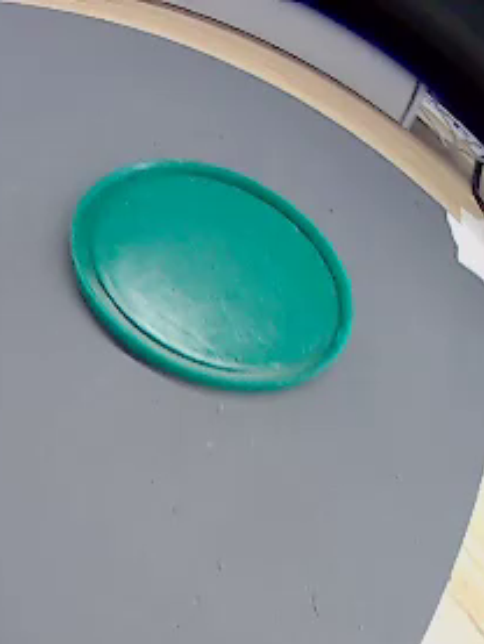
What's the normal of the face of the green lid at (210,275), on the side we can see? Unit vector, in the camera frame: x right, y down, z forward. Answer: (0.28, -0.48, -0.83)
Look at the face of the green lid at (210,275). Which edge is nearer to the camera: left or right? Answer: the left edge
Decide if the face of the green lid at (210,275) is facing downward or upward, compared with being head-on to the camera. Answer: upward
